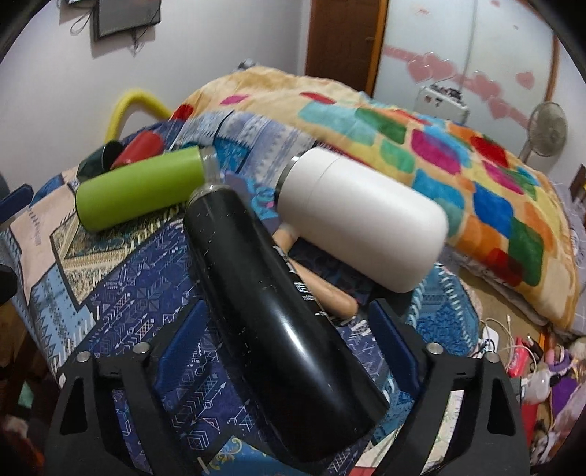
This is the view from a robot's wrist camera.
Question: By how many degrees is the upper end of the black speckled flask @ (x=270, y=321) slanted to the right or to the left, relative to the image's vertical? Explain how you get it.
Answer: Ends: upper (x=202, y=186); lower (x=350, y=444)
Result: to the left by 30 degrees

